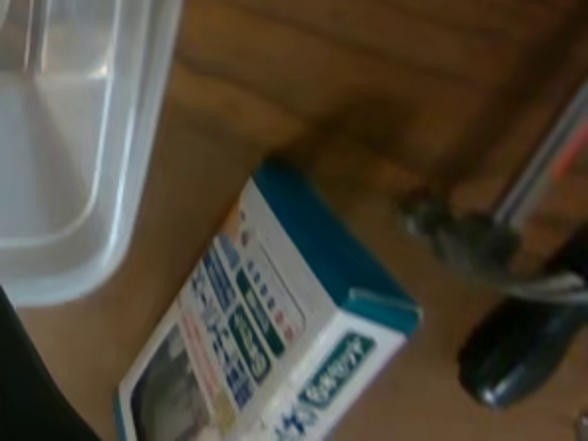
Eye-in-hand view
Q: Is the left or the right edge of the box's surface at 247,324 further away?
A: The left edge
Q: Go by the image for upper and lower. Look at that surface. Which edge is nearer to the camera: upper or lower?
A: The lower edge
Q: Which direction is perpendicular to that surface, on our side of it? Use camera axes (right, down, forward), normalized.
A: (-0.79, -0.28, -0.54)
